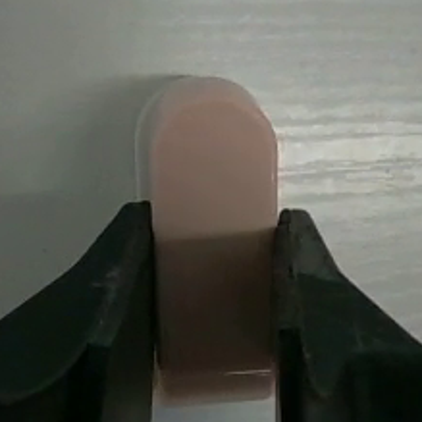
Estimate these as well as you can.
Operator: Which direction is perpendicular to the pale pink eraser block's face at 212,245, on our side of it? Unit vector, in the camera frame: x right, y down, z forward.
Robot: (0.03, 0.26, -0.96)
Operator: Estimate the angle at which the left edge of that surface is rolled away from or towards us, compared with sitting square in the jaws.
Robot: Towards us by 5 deg
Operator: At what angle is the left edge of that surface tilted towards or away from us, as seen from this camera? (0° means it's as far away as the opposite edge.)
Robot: Towards us by 2 deg
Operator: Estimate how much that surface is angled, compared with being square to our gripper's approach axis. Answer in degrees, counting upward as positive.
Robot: 41
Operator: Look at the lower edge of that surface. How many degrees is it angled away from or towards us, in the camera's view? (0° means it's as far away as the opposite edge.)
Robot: Away from us by 18 deg
